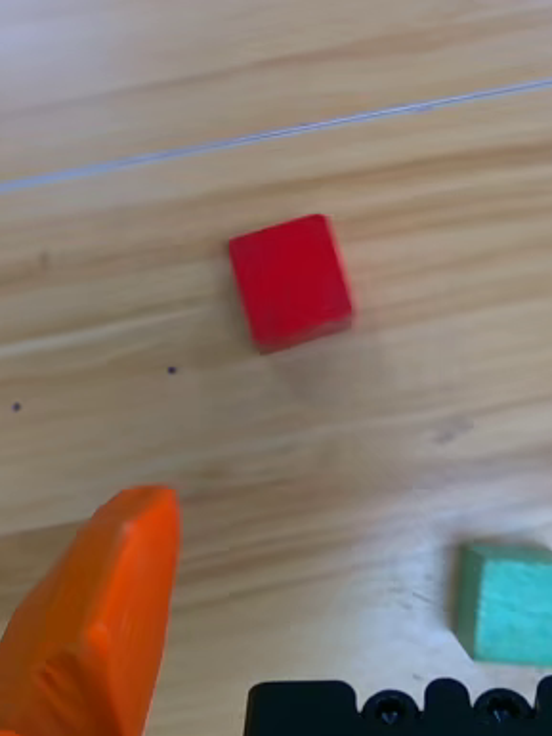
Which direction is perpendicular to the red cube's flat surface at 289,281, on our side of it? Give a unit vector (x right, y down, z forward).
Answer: x=-0.05, y=-0.10, z=-0.99
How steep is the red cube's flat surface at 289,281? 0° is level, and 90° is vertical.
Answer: 1 degree.
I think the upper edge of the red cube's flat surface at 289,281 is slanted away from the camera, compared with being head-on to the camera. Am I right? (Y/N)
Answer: Y
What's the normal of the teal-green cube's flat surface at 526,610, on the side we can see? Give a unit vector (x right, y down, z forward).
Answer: x=-0.06, y=-0.13, z=-0.99
